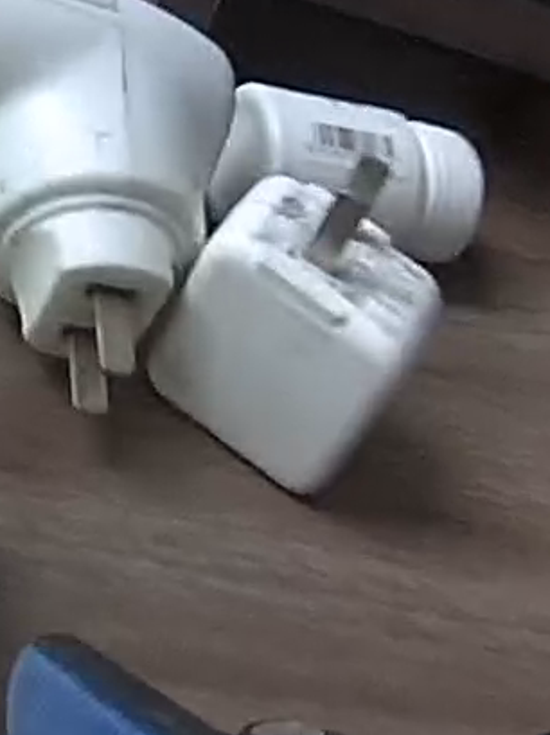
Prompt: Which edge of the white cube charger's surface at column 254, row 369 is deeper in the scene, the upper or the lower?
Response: Lower.

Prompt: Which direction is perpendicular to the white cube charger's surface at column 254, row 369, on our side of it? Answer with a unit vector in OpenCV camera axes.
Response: [-0.33, 0.54, -0.77]

